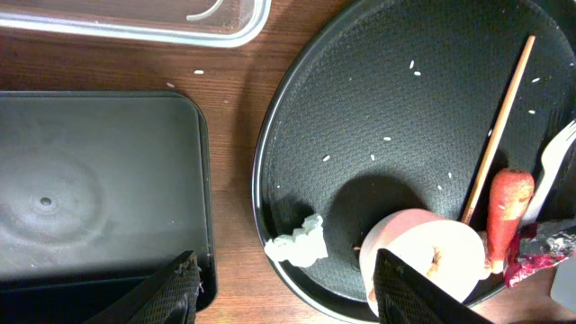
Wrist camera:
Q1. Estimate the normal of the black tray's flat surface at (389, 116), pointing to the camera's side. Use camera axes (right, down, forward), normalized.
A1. (0.17, 0.34, -0.93)

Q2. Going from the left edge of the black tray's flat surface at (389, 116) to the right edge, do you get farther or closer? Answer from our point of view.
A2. farther

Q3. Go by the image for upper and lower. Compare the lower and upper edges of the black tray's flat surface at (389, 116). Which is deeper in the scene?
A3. lower

